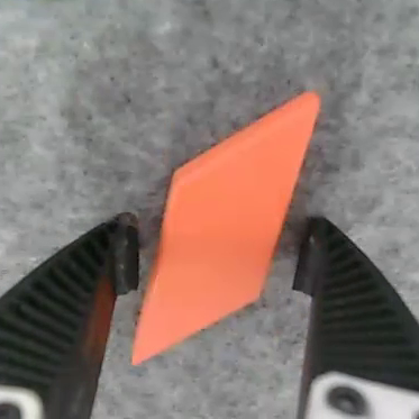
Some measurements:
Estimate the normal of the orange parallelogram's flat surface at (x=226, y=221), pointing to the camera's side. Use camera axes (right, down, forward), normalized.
(0.13, 0.43, -0.89)
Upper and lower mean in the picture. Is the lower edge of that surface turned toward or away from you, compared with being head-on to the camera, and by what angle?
Away by 27°.
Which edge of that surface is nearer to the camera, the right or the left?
Left.
